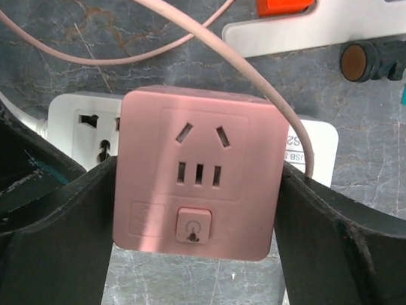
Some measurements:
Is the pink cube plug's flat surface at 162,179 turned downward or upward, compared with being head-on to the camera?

downward

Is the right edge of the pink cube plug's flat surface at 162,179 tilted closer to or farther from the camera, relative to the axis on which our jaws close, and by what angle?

farther from the camera by 1 degree

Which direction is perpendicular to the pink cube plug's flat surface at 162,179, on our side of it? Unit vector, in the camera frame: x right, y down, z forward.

[0.04, 0.22, -0.97]

